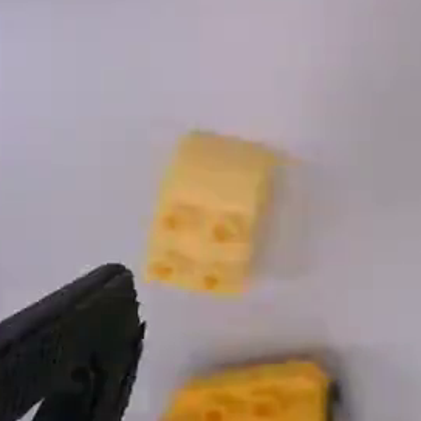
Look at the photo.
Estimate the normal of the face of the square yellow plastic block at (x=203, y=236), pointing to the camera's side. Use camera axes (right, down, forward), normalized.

[-0.28, 0.30, -0.91]

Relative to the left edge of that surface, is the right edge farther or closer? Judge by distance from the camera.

closer

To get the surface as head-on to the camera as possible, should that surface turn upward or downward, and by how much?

turn it 20° upward

